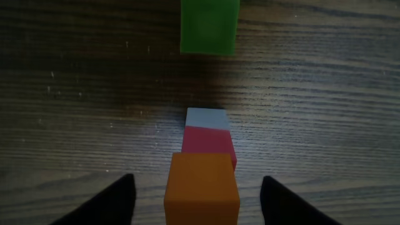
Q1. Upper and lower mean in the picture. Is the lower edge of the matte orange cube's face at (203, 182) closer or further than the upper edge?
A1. closer

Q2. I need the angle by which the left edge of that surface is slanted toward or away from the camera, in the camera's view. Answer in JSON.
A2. {"direction": "toward", "degrees": 2}

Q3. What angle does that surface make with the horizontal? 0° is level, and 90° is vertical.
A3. 86°

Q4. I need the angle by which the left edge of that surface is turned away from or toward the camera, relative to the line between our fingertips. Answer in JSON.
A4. {"direction": "toward", "degrees": 1}

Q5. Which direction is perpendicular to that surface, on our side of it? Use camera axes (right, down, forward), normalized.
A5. [0.01, -0.88, -0.48]

